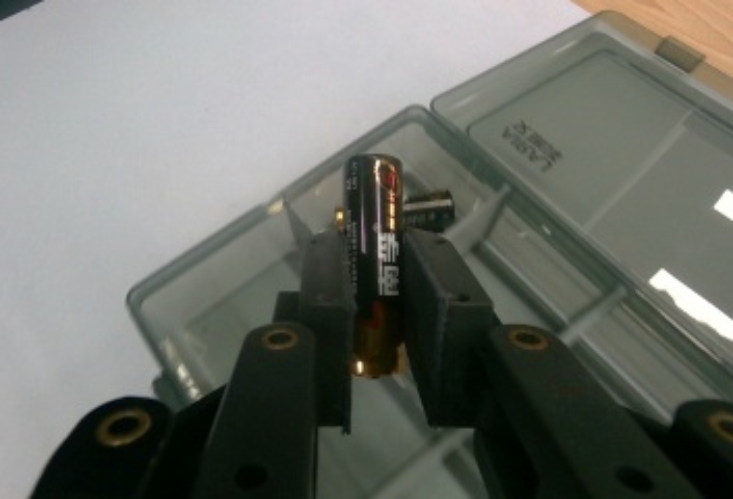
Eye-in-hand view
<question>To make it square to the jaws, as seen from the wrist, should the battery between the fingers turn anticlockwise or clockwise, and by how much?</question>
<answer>Turn it clockwise by 2 degrees.</answer>
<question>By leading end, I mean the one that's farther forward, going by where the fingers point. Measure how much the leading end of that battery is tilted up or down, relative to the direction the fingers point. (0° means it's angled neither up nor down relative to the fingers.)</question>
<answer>Up by 69 degrees.</answer>
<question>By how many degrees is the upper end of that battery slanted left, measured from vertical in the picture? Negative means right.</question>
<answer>2</answer>
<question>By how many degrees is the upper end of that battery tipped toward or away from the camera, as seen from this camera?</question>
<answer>Away from the camera by 1 degree.</answer>
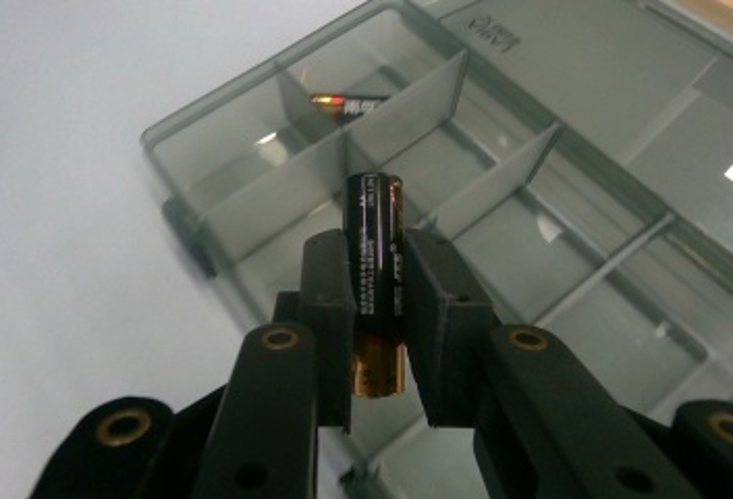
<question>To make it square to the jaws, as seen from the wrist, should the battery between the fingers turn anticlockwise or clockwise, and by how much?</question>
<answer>Turn it anticlockwise by 1 degree.</answer>
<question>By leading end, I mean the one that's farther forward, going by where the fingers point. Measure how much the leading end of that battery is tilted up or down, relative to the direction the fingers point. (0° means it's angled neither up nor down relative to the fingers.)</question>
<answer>Up by 61 degrees.</answer>
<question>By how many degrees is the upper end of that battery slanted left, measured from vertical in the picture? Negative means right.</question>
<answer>0</answer>
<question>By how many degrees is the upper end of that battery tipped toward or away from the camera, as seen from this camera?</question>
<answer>Away from the camera by 7 degrees.</answer>
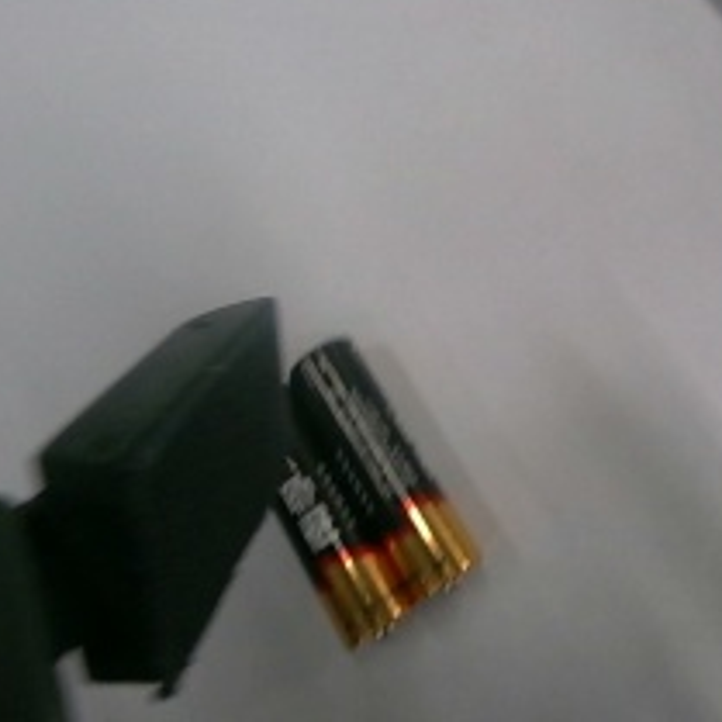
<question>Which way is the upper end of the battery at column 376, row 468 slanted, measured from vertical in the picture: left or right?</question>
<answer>Left.</answer>
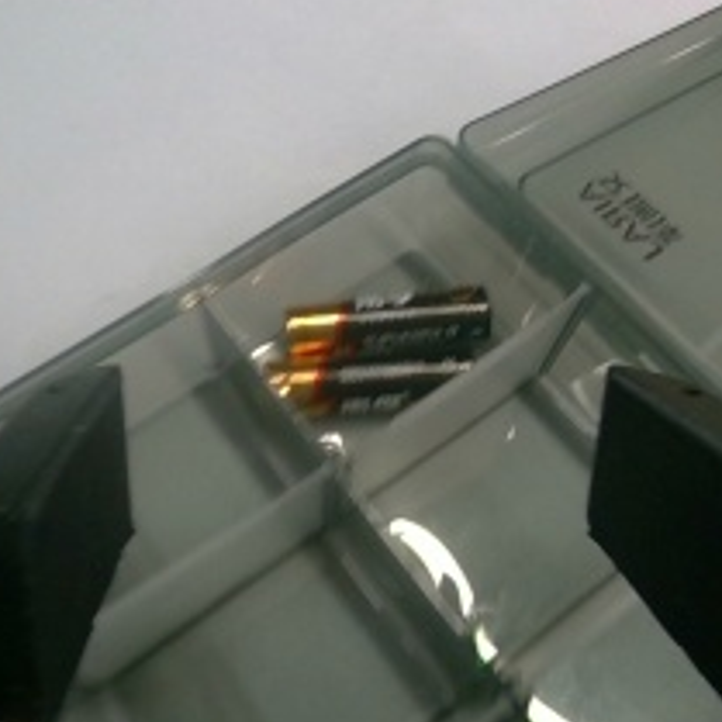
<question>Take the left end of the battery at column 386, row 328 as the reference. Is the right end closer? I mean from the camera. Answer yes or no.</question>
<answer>No.</answer>
